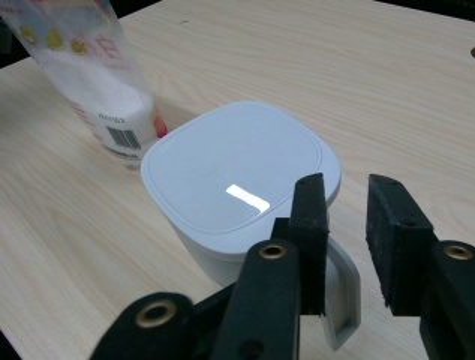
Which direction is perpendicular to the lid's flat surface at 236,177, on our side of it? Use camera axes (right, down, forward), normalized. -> (-0.21, -0.64, -0.74)
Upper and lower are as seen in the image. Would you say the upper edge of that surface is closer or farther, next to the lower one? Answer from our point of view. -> farther
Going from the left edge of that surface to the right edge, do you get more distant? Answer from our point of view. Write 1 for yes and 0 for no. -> 0
